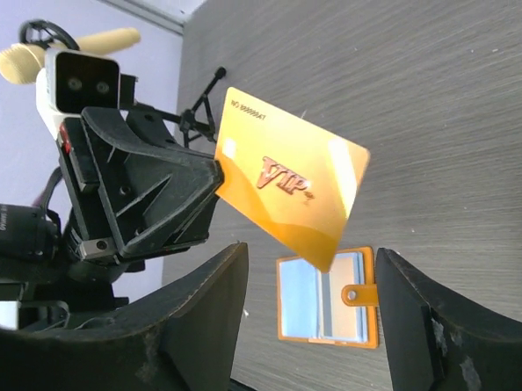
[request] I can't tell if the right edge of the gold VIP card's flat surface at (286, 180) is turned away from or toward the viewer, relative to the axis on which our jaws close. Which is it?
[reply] toward the viewer
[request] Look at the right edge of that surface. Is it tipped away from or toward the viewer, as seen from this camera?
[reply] toward the viewer
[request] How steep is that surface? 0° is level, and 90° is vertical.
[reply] 15°
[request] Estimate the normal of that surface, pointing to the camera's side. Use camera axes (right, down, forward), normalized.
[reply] x=-0.71, y=0.08, z=-0.70
